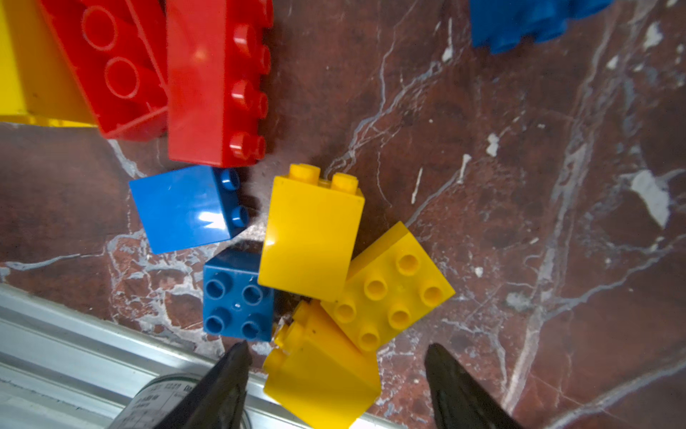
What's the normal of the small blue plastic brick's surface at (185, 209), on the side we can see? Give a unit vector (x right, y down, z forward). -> x=-0.02, y=0.21, z=-0.98
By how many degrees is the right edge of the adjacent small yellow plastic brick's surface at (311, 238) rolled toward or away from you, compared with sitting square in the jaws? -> Toward me by 4 degrees
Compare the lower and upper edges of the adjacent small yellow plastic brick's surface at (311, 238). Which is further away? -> The lower edge
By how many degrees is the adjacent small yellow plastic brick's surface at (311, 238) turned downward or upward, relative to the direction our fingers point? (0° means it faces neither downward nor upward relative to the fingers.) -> Upward by 15 degrees
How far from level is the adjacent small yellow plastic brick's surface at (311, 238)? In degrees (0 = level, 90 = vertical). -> 1 degree
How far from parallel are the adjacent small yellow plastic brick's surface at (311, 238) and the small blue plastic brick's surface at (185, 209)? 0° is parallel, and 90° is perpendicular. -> 1 degree
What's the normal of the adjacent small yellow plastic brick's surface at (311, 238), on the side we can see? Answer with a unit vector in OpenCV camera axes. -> x=-0.02, y=0.20, z=-0.98
